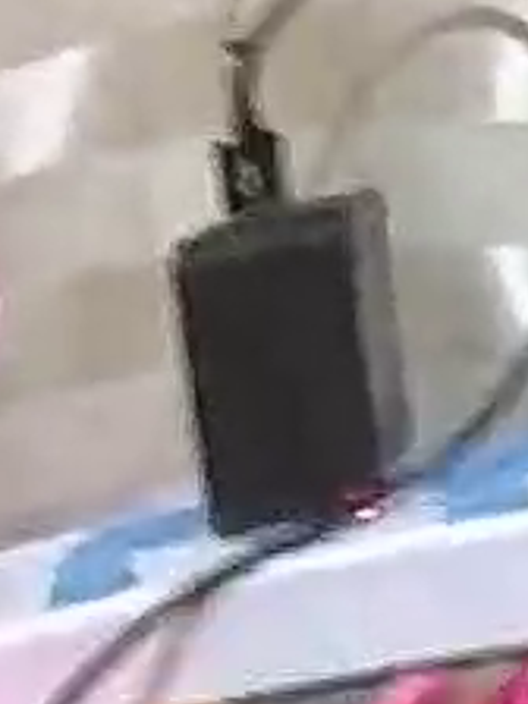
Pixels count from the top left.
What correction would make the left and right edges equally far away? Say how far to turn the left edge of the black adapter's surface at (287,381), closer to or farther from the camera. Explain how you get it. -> Normal (right, down, forward): x=-0.17, y=0.16, z=-0.97
Result: turn it 9 degrees closer to the camera
